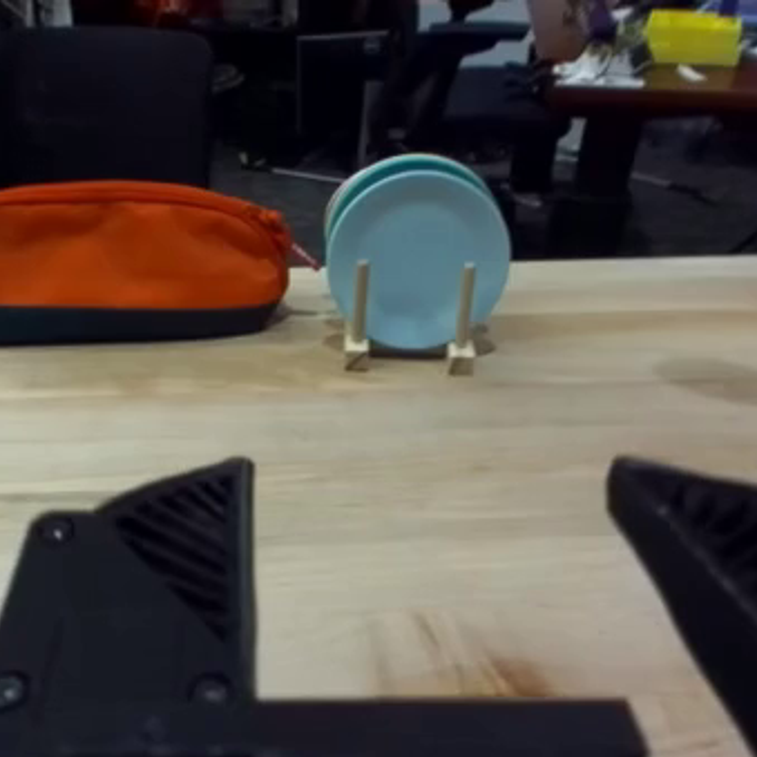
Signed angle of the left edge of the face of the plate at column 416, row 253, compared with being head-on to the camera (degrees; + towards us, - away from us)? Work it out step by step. Normal (right, down, forward): x=0.06, y=0.40, z=-0.92
Result: 6
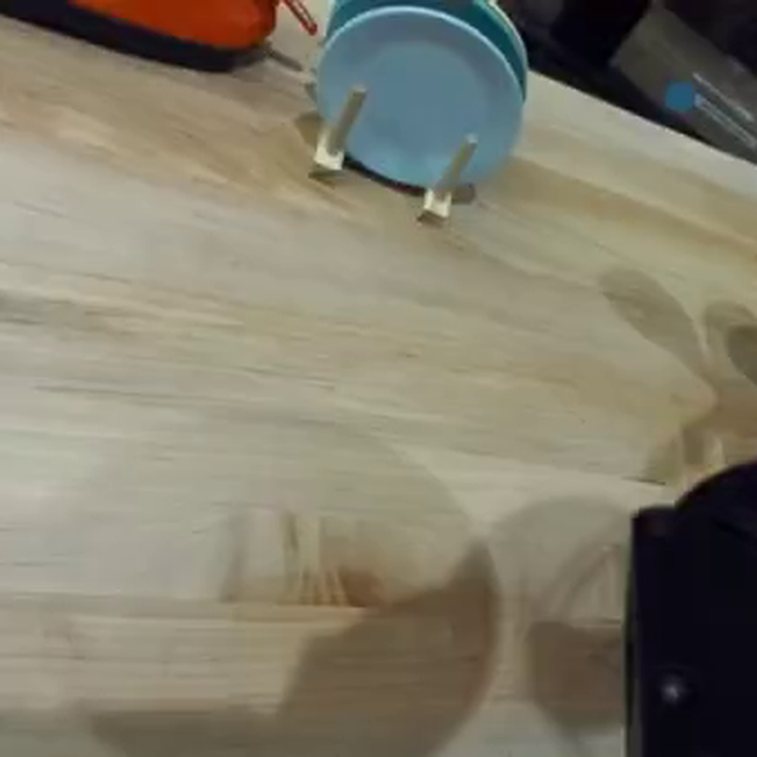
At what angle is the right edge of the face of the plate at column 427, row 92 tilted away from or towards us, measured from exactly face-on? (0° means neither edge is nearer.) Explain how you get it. Normal (right, down, forward): x=-0.11, y=0.80, z=-0.58
Result: towards by 7 degrees
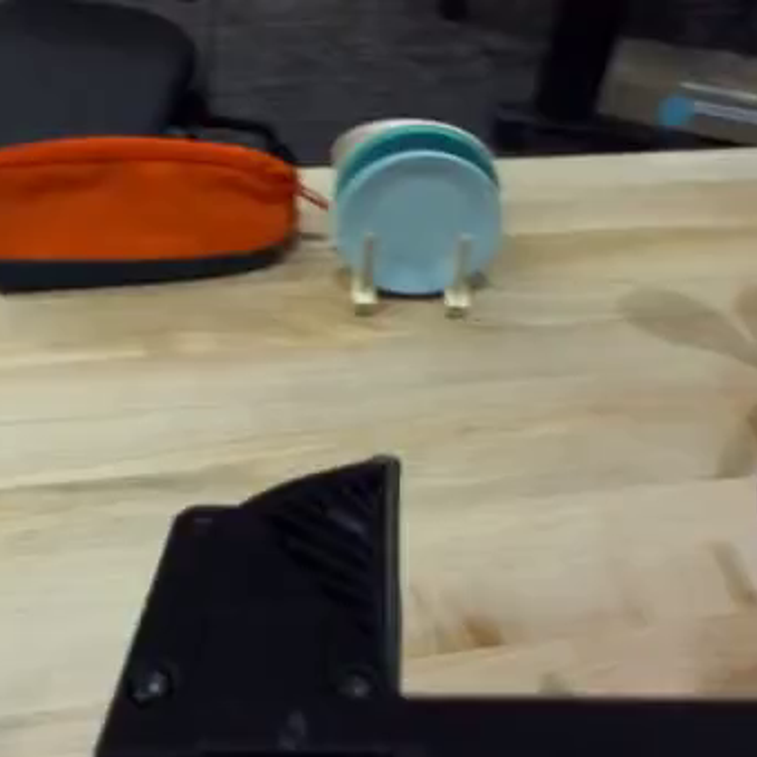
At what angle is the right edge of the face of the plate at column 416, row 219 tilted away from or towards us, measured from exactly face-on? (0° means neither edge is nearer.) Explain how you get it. Normal (right, down, forward): x=0.05, y=0.72, z=-0.69
Result: away by 6 degrees
